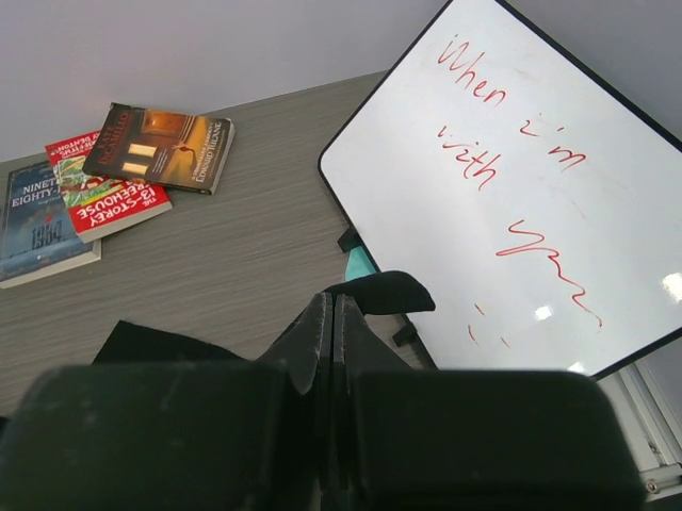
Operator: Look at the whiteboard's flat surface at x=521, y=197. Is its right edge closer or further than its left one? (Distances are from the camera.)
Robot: Closer
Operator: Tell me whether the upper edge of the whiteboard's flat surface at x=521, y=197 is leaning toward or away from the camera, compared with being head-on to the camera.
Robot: Away from the camera
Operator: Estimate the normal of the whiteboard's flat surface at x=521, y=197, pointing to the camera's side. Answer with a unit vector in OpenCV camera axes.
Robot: x=-0.65, y=-0.10, z=-0.75
